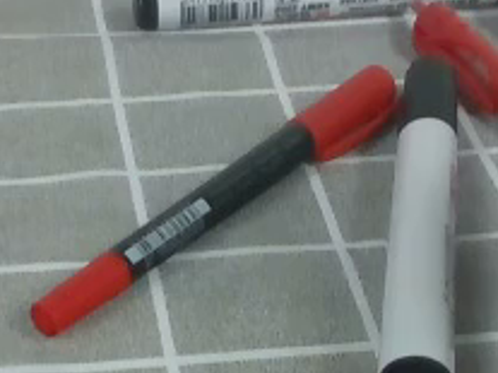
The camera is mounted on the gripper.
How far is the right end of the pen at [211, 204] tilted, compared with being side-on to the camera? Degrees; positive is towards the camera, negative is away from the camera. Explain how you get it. Ends: right [394, 79]; left [34, 324]
Axis, left to right (right, down, forward): x=0.62, y=-0.42, z=0.67
Result: -41
